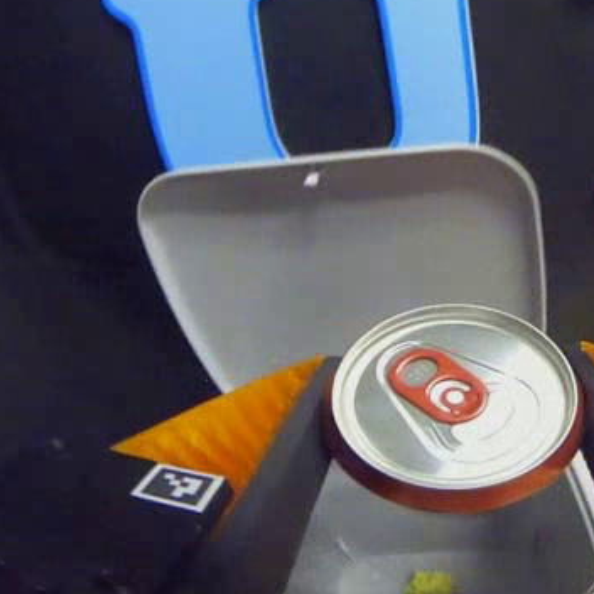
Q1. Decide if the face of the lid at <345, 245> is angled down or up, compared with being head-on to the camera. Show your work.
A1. Normal (right, down, forward): (-0.10, 0.60, -0.79)
Result: Down.

